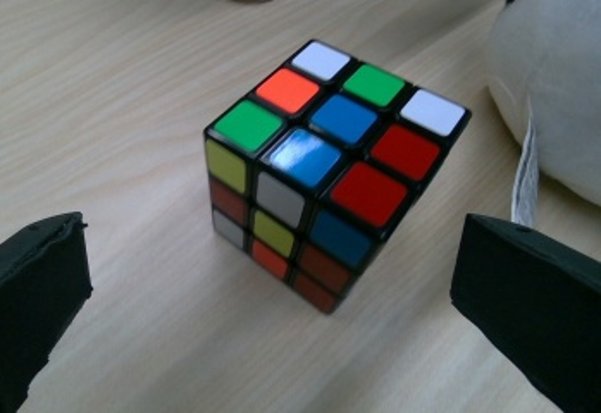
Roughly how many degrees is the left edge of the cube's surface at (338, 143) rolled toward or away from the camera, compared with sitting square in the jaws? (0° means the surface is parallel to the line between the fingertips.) 1° away.
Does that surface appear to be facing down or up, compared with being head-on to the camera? Up.
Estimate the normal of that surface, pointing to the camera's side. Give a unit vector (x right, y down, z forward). (0.12, -0.53, -0.84)
